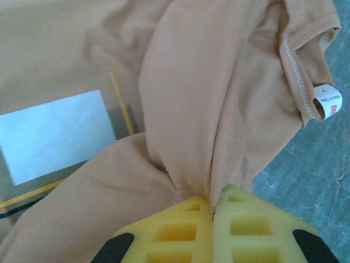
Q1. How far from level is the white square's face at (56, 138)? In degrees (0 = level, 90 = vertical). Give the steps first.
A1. Normal (right, down, forward): (0.27, 0.11, -0.95)
Up: (0.28, 0.12, -0.95)
Result: 0 degrees

